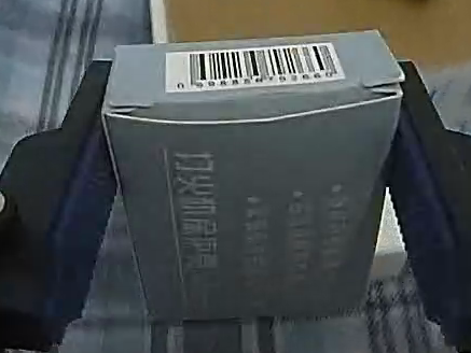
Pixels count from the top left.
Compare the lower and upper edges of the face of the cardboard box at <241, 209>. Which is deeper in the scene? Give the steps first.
Normal (right, down, forward): x=0.04, y=0.75, z=-0.67
Result: Lower
